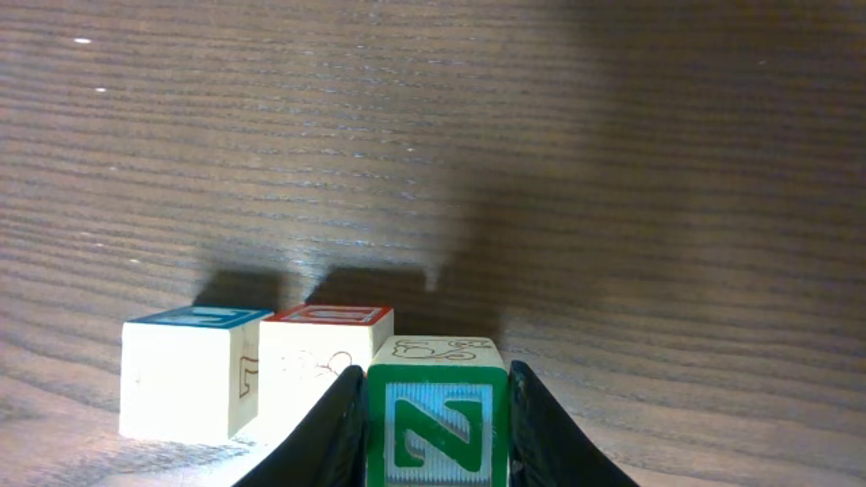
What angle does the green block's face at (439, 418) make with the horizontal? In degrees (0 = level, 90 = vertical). 9°
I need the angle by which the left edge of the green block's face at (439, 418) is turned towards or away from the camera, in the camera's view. towards the camera by 2°
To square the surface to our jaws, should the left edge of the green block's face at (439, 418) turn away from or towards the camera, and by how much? turn it away from the camera by 1°
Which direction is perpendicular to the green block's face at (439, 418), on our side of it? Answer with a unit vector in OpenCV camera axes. (0.01, -0.13, -0.99)
